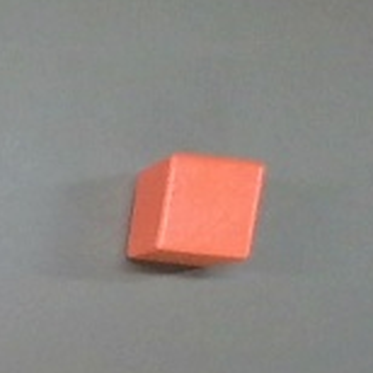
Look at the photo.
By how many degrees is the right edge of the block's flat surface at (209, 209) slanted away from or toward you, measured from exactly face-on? Away by 23°.
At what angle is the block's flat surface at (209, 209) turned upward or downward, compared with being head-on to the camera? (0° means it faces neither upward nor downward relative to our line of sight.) Up by 5°.
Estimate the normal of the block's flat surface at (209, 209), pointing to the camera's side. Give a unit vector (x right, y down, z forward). x=0.37, y=-0.10, z=-0.92
